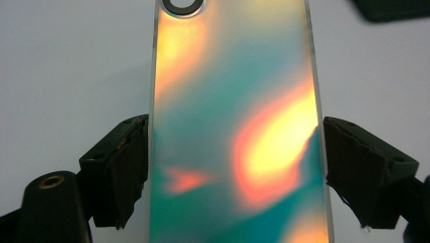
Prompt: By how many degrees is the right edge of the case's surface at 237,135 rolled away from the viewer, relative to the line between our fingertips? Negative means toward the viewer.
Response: 3

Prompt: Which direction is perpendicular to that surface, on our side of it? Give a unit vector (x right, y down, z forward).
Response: x=0.05, y=-0.13, z=-0.99

